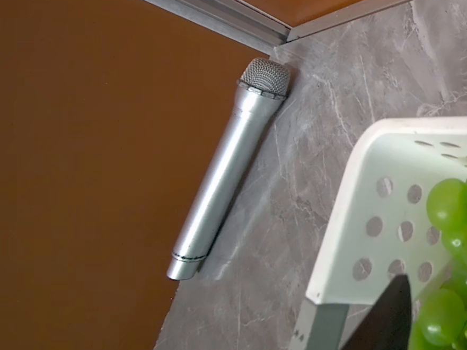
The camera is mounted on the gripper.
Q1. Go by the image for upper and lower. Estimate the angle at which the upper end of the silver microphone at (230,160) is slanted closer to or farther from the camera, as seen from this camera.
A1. 20° closer

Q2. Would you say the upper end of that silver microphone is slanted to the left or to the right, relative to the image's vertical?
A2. right

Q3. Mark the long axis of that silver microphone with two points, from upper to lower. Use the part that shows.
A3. (274,62) and (177,280)

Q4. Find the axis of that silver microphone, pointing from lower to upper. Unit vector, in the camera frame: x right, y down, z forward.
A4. x=0.30, y=-0.88, z=-0.36

